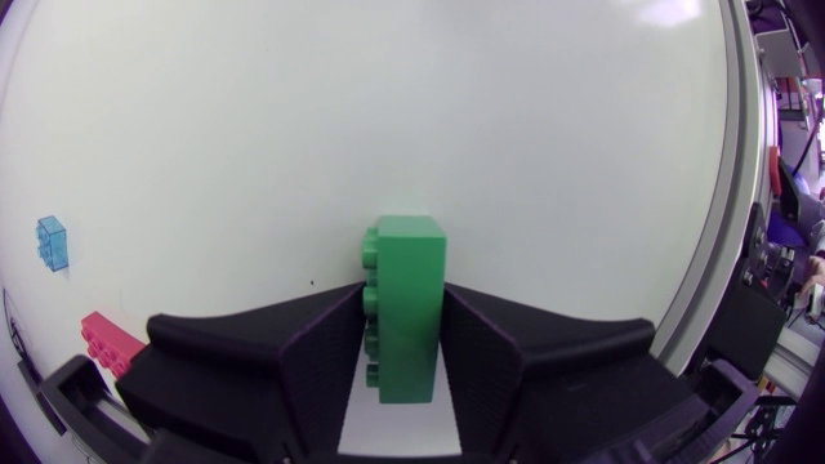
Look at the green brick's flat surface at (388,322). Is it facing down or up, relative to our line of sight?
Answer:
Down
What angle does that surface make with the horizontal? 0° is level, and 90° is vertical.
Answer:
4°
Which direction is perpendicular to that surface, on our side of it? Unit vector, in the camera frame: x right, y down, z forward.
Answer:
[0.10, 0.15, -0.98]
